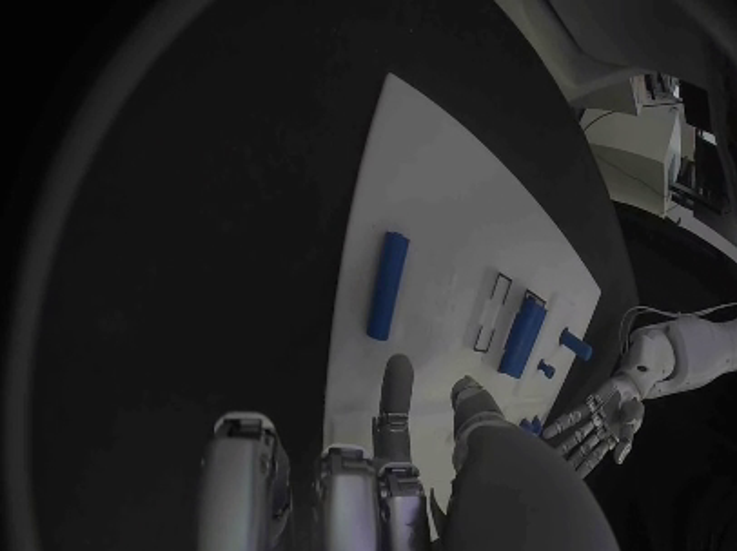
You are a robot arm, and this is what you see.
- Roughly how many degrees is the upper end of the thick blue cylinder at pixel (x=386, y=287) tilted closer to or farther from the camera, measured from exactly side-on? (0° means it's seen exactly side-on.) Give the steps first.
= Ends: upper (x=398, y=233); lower (x=376, y=339)
Axis, lower to upper (right, down, forward): x=0.23, y=-0.97, z=-0.10
Result: 7° closer to the camera
